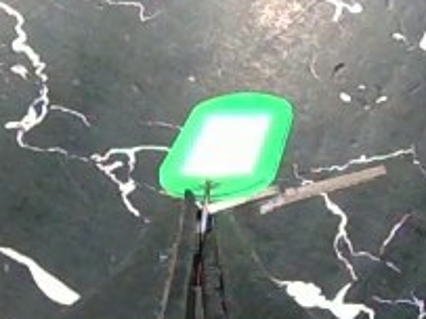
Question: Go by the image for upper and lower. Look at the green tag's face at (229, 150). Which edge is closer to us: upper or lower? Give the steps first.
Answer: Normal (right, down, forward): (0.00, -0.66, -0.75)
Result: Lower.

